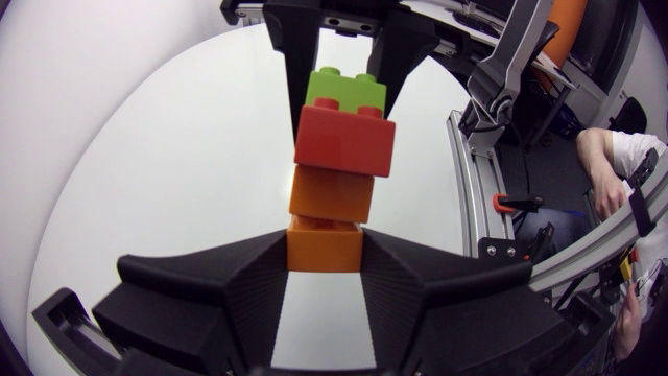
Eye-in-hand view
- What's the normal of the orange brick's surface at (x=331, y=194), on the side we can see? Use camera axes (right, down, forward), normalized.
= (0.09, 0.18, -0.98)
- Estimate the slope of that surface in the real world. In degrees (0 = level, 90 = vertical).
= 42 degrees
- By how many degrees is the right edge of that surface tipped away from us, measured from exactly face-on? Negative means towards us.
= 5
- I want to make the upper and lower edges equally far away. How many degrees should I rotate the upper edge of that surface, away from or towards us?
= Turn it away from us by 12 degrees
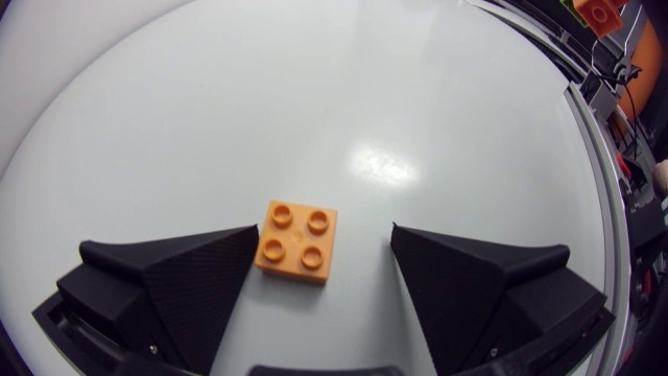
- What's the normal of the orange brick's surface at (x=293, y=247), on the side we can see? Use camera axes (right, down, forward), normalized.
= (0.08, -0.46, -0.89)
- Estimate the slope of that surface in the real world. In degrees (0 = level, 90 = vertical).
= 3 degrees
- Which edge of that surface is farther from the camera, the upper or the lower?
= Upper
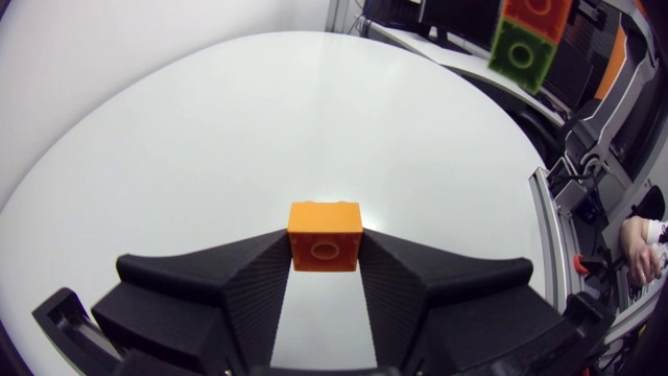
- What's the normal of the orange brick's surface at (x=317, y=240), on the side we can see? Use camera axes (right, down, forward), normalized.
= (0.01, 0.54, -0.84)
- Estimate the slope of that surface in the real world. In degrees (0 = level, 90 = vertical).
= 73 degrees
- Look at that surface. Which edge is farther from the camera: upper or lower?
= Lower
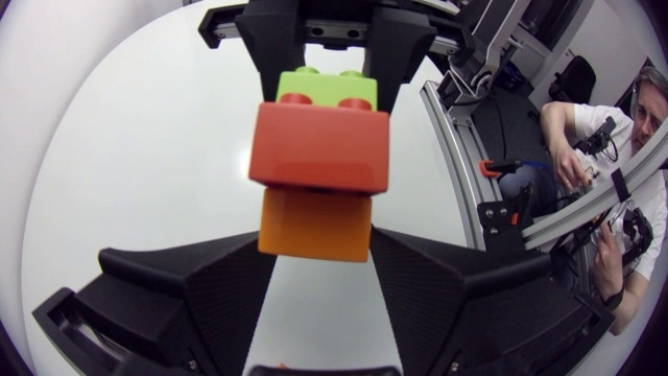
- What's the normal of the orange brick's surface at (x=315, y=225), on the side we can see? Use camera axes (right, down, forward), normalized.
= (0.03, -0.03, -1.00)
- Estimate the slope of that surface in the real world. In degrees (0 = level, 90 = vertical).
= 25 degrees
